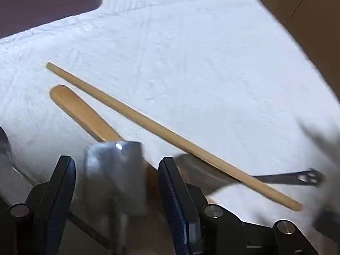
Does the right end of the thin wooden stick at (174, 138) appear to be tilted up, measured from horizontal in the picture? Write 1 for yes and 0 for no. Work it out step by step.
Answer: Ends: right (301, 210); left (46, 64)
Result: 0
